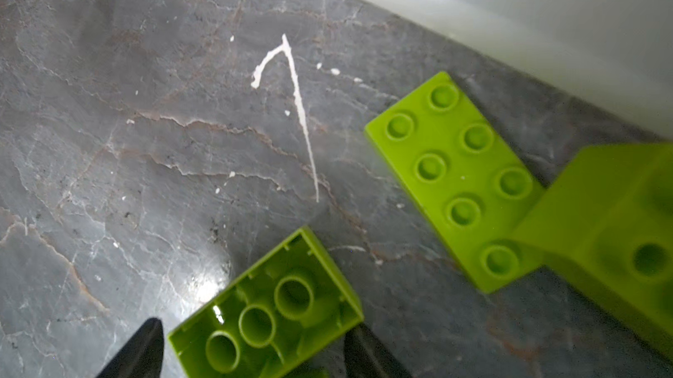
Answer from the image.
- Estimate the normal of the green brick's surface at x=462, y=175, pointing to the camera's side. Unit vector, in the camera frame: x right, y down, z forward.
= [-0.06, -0.05, -1.00]
